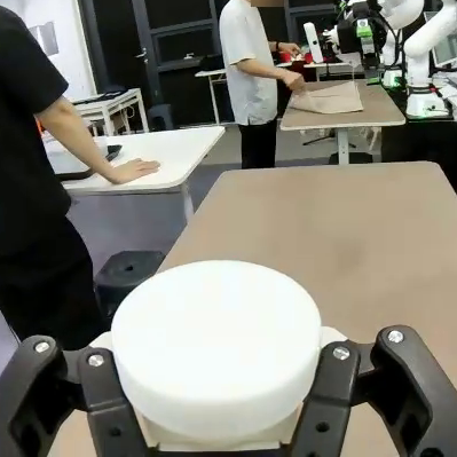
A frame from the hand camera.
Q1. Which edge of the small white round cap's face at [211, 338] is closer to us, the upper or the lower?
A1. The lower edge.

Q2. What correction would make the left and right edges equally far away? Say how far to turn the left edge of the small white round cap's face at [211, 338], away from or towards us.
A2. Turn it 7° towards us.

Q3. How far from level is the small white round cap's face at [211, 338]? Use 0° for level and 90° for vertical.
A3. 6°.

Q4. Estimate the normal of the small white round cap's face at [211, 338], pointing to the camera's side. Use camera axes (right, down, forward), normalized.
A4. [-0.07, -0.86, -0.51]

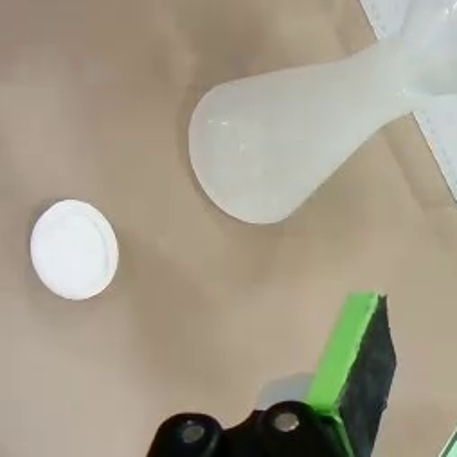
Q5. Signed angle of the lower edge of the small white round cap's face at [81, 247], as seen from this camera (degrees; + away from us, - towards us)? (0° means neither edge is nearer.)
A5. -13

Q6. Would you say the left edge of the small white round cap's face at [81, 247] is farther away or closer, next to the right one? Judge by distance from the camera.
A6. Closer.

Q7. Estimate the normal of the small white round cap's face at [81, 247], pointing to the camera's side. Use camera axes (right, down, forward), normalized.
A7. [0.60, -0.23, -0.77]

